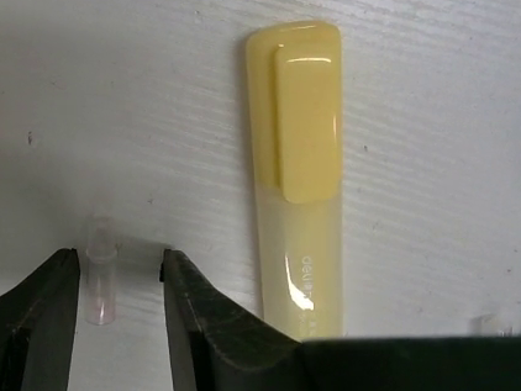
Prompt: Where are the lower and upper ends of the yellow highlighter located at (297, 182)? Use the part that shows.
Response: (302, 339) and (291, 22)

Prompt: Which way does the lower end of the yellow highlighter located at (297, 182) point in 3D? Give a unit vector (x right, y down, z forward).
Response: x=0.06, y=0.91, z=0.40

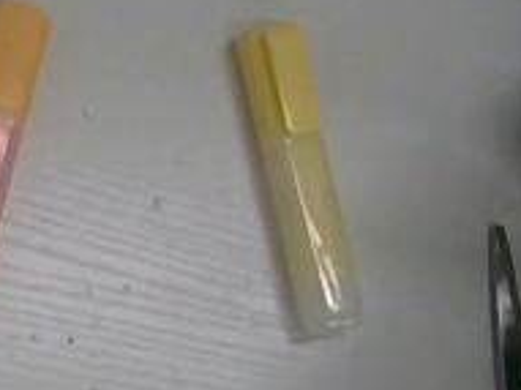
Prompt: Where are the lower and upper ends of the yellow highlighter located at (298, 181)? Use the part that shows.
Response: (333, 336) and (262, 22)

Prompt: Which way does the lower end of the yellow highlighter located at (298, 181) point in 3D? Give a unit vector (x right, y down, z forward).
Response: x=0.23, y=0.97, z=-0.10

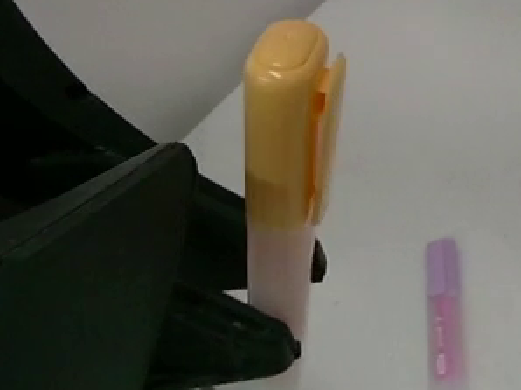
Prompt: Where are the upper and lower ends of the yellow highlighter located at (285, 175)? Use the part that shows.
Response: (293, 21) and (278, 340)

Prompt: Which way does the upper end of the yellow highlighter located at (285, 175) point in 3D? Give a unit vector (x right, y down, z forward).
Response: x=0.00, y=-0.75, z=-0.67

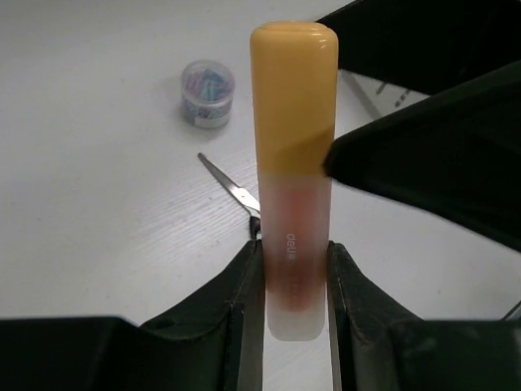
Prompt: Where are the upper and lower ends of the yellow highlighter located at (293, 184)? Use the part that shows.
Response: (292, 21) and (294, 340)

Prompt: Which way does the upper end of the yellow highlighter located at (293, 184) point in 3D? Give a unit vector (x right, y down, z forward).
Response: x=-0.05, y=-0.87, z=-0.49

